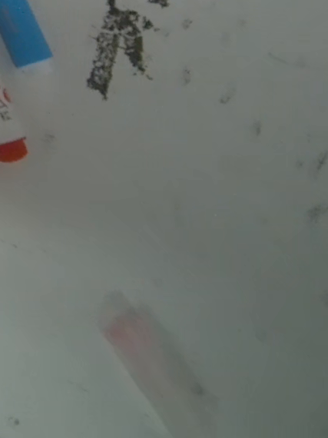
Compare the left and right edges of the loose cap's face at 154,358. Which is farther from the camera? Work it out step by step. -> Normal (right, down, forward): [0.62, -0.02, -0.78]
Result: Right.
